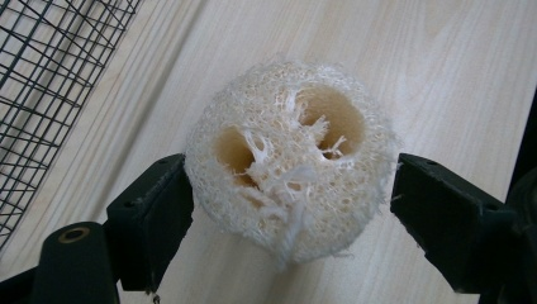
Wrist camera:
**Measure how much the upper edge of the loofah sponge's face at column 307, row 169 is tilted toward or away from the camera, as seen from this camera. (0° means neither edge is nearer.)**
19° away

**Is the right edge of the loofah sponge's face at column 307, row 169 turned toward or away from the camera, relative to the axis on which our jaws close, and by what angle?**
2° toward

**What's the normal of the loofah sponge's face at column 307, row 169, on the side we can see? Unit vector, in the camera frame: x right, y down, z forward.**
(-0.04, -0.38, -0.92)

